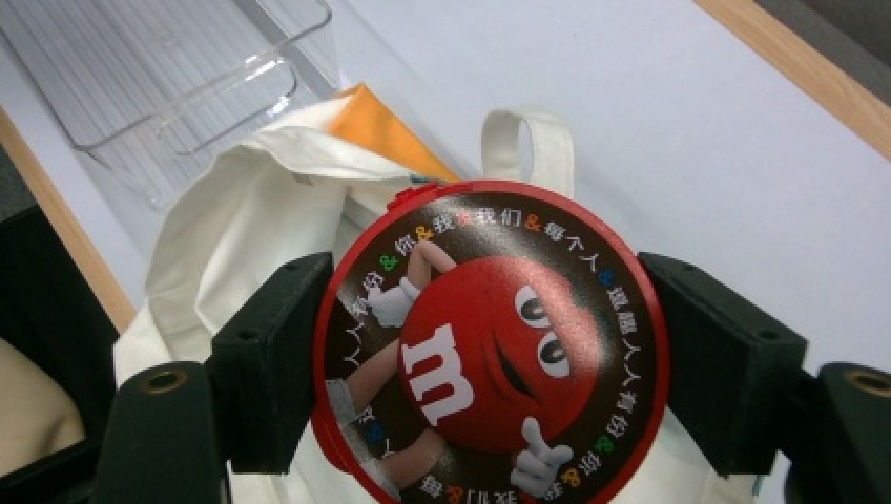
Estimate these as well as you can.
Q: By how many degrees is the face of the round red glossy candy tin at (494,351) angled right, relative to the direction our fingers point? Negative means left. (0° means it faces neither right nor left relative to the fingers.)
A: -2
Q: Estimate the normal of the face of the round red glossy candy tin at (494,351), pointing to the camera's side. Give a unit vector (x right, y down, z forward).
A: [-0.03, -0.09, -1.00]
